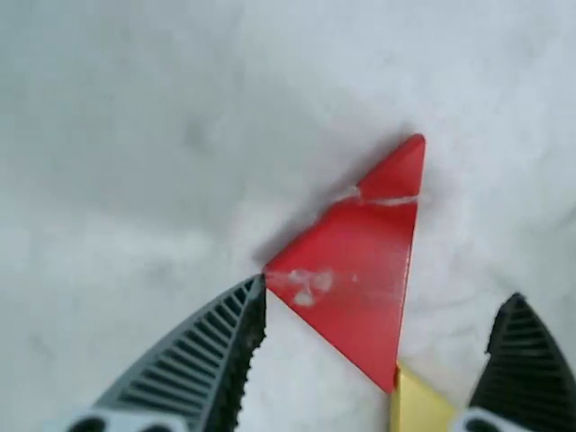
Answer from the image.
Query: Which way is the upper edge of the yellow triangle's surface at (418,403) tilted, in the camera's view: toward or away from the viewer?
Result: Toward the viewer.
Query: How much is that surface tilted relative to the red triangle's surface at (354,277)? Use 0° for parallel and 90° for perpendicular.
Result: 7°.
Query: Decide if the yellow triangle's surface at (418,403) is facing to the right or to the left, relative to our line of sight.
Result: To the right.
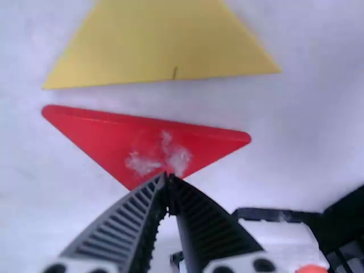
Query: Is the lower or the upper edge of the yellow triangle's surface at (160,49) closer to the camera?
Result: The upper edge.
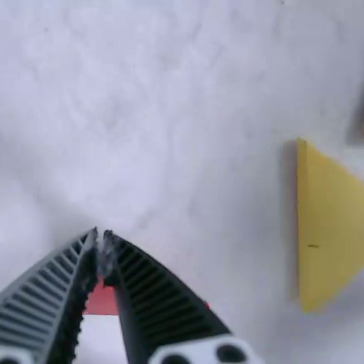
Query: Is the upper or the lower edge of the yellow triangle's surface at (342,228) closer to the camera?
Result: The upper edge.
